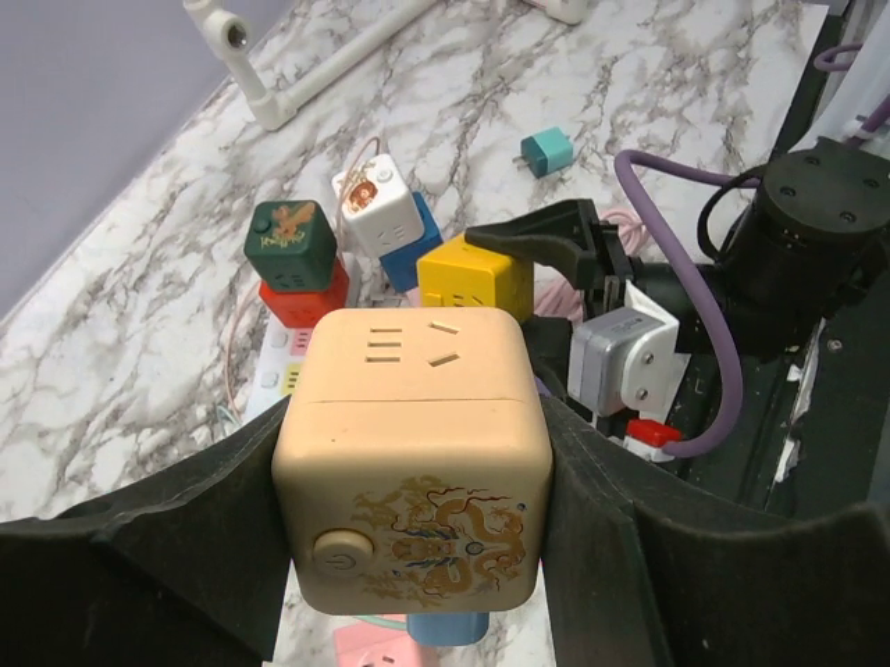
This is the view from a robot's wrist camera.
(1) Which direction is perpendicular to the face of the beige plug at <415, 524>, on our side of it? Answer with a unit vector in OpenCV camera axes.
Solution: [0.01, 0.48, -0.88]
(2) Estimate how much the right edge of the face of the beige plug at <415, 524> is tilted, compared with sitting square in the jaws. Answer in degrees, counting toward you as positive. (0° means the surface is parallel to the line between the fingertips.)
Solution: -1
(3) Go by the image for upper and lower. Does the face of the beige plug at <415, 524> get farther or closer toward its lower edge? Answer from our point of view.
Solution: farther
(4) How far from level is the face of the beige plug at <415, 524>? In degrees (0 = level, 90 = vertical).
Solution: 56°
